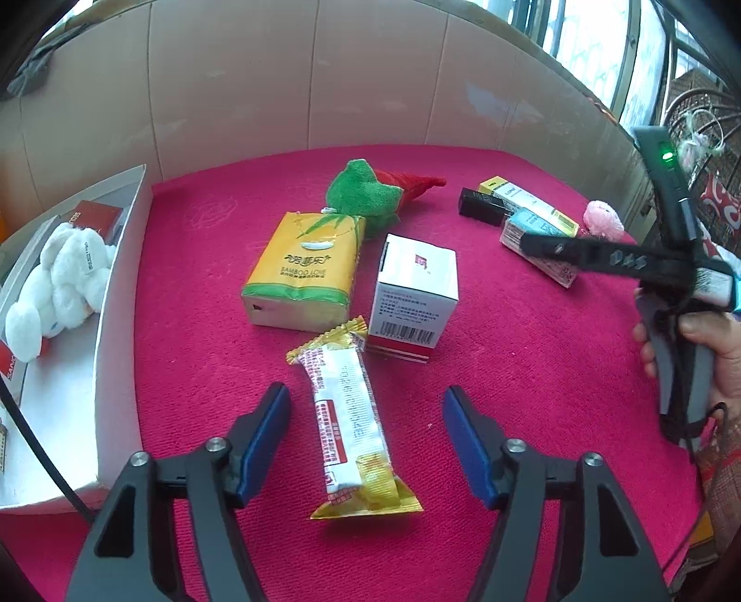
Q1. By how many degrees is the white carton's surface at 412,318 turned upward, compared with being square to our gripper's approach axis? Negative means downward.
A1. -33

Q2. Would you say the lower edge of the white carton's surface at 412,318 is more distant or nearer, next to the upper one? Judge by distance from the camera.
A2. more distant

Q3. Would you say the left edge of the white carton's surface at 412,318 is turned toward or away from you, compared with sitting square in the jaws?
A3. away

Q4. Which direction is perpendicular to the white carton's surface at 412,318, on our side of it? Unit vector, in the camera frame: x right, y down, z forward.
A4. x=-0.19, y=0.71, z=-0.68

